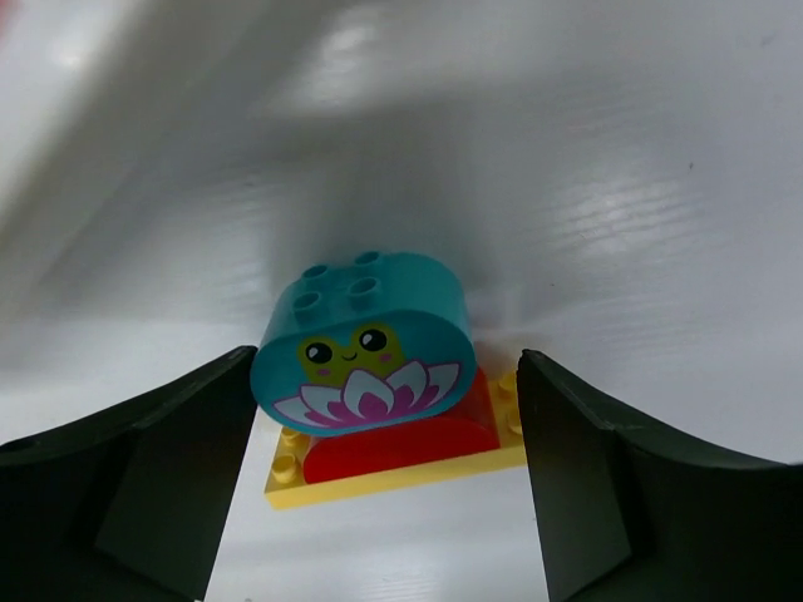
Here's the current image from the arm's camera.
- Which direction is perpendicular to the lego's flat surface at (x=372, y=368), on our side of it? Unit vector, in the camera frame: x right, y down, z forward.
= (0.02, 0.43, -0.90)
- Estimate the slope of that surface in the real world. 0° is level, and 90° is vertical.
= 6 degrees
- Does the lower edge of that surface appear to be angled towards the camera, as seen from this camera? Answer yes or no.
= no
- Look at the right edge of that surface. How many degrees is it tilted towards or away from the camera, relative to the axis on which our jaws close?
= away by 1 degree
